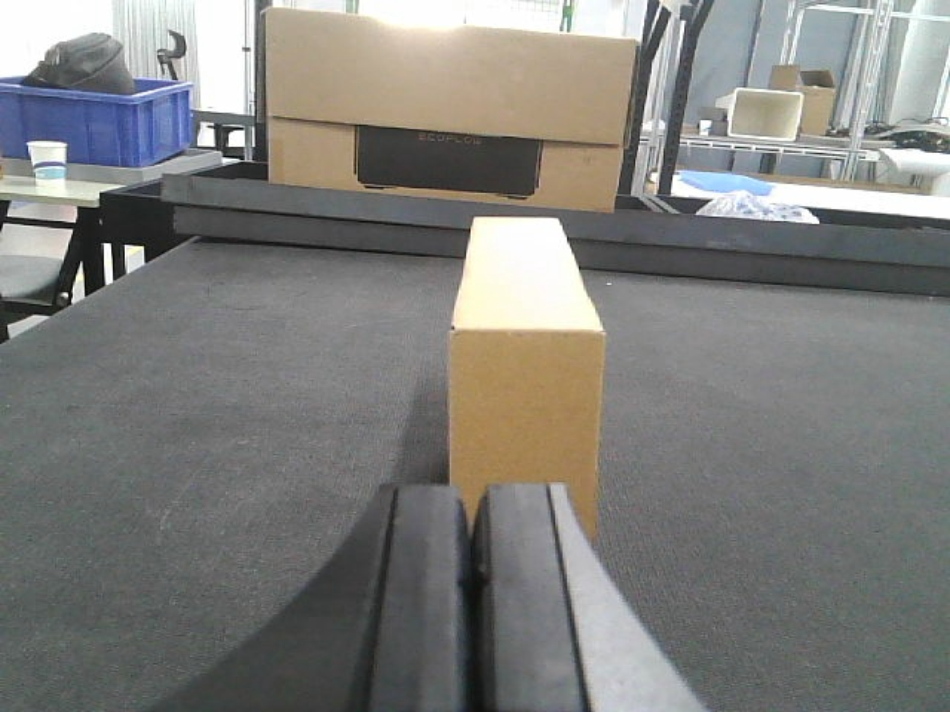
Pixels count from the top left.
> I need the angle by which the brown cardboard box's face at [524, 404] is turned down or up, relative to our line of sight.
27 degrees down
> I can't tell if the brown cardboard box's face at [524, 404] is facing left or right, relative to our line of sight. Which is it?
Right
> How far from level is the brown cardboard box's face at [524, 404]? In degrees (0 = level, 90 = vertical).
89 degrees
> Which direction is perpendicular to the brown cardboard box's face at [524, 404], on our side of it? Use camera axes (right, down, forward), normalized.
(0.08, 0.39, -0.92)
